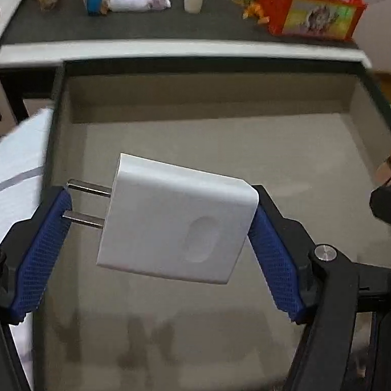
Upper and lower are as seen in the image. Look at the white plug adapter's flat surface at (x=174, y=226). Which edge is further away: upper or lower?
lower

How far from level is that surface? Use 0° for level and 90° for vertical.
44 deg

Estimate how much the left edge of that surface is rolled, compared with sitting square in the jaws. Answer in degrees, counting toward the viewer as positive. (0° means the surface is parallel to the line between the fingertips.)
-3

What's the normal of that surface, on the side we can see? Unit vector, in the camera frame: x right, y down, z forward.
(0.10, 0.31, -0.95)

